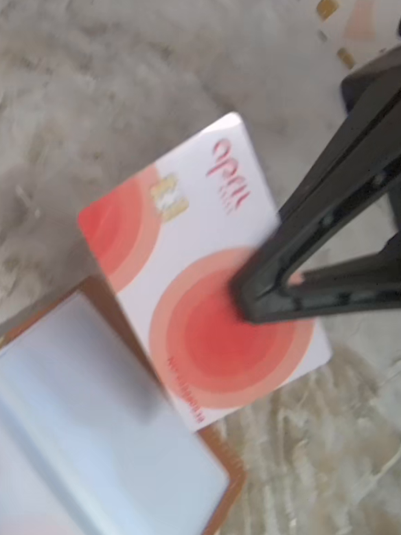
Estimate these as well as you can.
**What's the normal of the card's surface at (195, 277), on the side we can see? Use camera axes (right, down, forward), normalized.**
[0.34, 0.20, -0.92]

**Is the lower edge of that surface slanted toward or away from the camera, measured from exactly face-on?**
Away from the camera

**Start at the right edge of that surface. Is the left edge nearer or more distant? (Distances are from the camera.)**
Nearer

